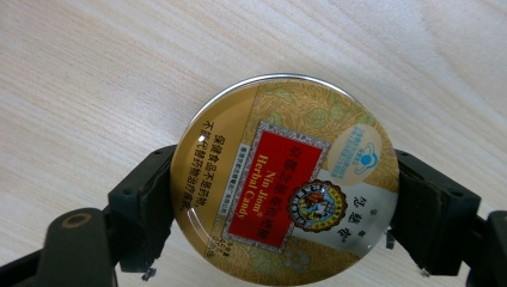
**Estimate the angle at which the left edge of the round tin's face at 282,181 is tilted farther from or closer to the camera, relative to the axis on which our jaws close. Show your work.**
Normal (right, down, forward): (-0.02, 0.25, -0.97)
Line between the fingertips: (1.00, 0.01, 0.01)
Result: Farther by 1 degree

